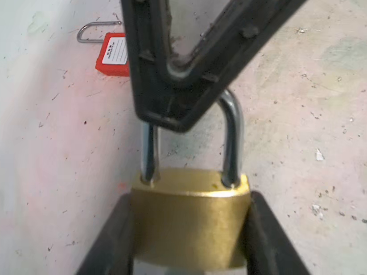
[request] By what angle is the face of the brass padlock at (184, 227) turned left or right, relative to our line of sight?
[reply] 10° left
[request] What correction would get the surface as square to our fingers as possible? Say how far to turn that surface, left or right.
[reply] turn it 9° right
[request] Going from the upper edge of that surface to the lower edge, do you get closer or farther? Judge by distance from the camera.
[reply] farther
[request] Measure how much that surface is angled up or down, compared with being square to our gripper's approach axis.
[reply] 21° up
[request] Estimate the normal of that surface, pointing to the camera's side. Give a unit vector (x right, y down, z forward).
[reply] x=-0.14, y=0.40, z=-0.90
